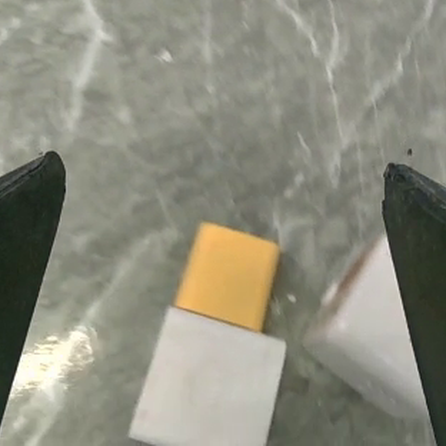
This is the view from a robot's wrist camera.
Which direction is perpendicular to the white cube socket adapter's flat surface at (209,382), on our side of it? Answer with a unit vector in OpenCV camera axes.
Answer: [0.11, -0.27, -0.96]
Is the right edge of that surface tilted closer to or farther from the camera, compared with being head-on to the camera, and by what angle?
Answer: 5° farther from the camera
